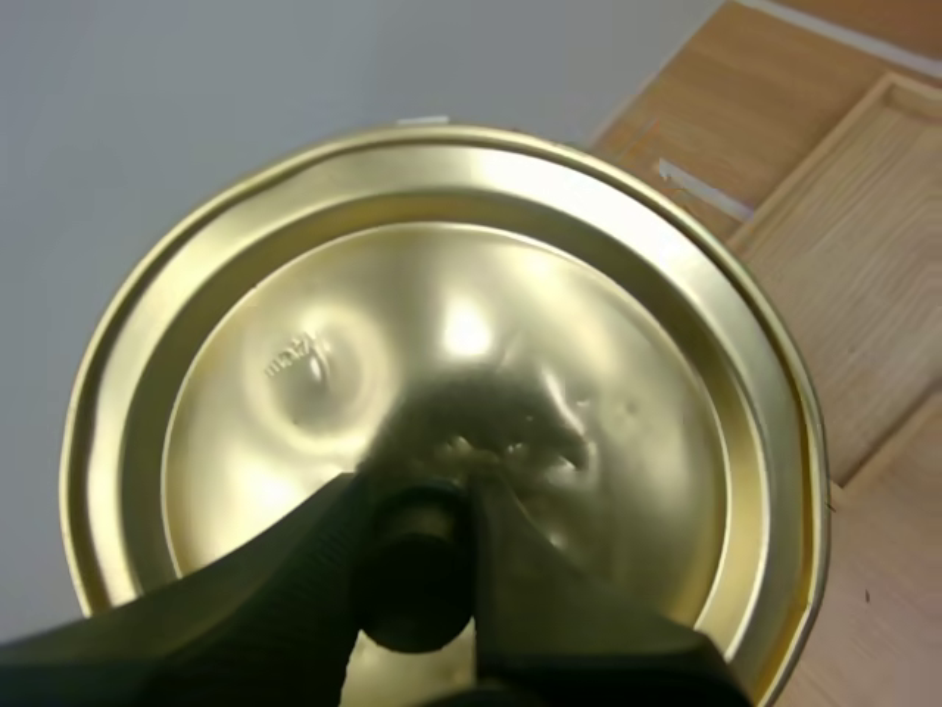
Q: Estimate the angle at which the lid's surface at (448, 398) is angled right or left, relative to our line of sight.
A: 4 deg left
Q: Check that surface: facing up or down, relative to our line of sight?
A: down
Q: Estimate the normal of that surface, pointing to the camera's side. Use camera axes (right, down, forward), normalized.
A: (-0.03, 0.09, -1.00)
